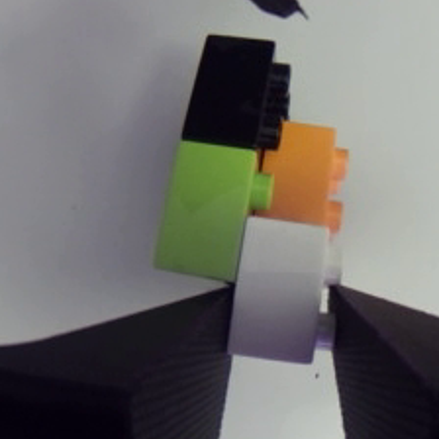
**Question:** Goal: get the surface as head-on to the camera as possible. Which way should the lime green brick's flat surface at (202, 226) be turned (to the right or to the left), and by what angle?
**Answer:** Turn it 7 degrees right

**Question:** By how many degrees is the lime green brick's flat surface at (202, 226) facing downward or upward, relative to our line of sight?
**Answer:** 1 degree up

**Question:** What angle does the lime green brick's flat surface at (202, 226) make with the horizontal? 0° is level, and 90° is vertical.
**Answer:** 11 degrees

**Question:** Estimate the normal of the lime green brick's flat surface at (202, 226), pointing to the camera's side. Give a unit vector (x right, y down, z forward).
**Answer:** [-0.09, -0.03, -1.00]

